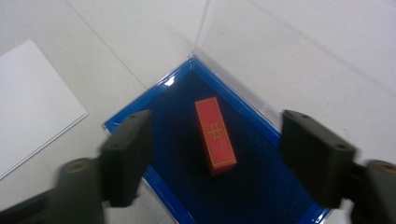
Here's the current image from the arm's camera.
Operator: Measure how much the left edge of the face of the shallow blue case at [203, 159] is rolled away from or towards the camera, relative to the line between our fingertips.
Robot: 2 degrees away from the camera
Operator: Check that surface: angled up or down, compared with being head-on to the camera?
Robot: Up
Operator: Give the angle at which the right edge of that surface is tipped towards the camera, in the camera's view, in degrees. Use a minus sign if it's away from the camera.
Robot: 0
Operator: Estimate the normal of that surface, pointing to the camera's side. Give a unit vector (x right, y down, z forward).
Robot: (-0.03, -0.39, -0.92)
